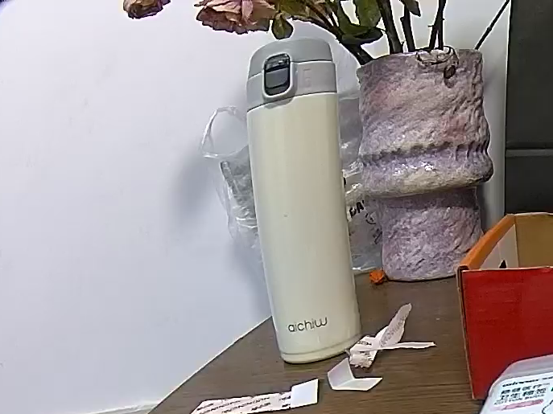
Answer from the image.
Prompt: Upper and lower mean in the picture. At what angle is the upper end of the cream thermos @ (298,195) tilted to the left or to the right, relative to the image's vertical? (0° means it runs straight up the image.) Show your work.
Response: Ends: upper (288,32); lower (324,360)
Result: 6° left

